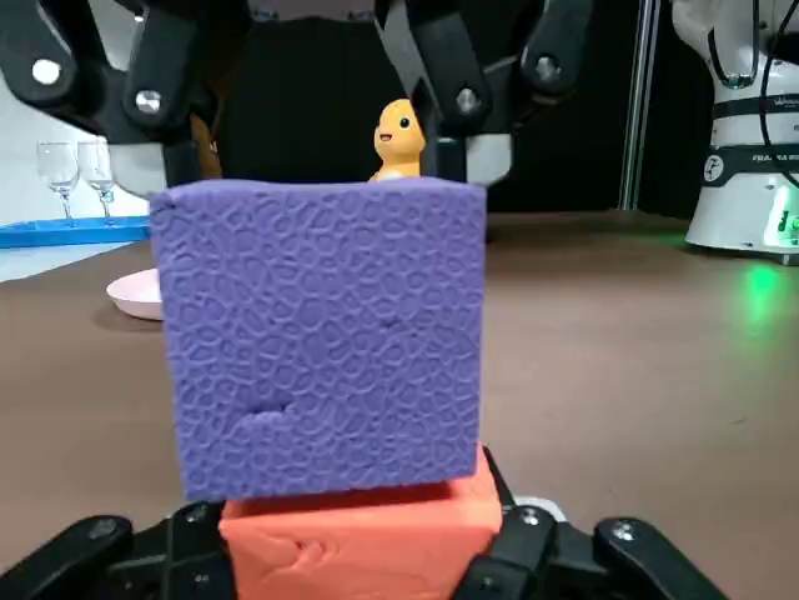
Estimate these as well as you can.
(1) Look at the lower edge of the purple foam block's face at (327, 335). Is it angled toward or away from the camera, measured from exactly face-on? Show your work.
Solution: Normal (right, down, forward): (-0.01, 0.28, -0.96)
Result: away
